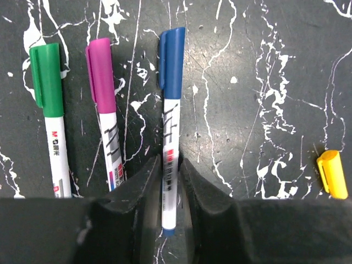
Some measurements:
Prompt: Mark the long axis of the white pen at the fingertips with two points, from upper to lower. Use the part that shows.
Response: 172,27 and 169,235

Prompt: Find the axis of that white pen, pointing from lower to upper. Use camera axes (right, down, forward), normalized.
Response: x=0.02, y=-0.96, z=-0.28

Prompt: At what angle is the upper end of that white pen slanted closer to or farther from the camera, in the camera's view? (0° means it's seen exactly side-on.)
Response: Closer by 20 deg

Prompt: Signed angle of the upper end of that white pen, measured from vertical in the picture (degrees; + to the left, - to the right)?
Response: -1

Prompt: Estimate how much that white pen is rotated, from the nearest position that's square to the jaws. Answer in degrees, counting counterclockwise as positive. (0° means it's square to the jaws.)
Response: -1

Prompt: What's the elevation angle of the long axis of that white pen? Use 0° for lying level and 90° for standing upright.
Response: 2 deg

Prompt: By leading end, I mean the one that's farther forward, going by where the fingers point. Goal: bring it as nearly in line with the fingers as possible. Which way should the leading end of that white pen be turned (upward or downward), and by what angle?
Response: Turn it down by 57 deg

